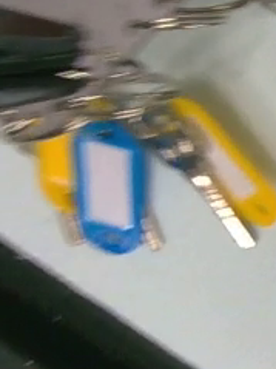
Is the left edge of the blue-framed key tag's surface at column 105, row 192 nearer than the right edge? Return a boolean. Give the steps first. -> Normal (right, down, forward): x=-0.53, y=0.36, z=-0.77
Result: false
